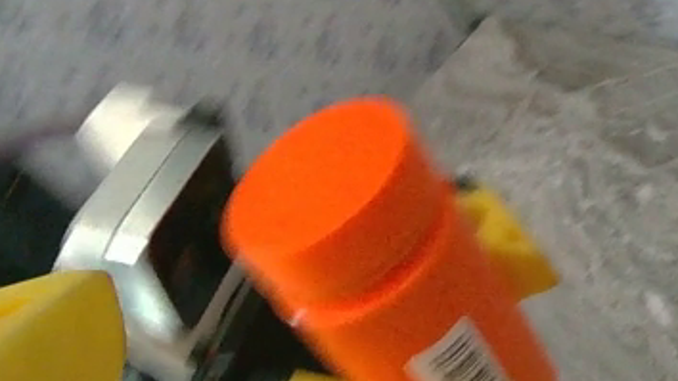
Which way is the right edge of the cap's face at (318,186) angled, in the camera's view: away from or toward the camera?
Toward the camera.

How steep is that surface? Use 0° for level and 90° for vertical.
5°.

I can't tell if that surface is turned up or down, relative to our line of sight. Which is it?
Up.

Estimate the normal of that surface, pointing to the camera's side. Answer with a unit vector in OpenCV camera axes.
x=-0.46, y=-0.64, z=-0.62

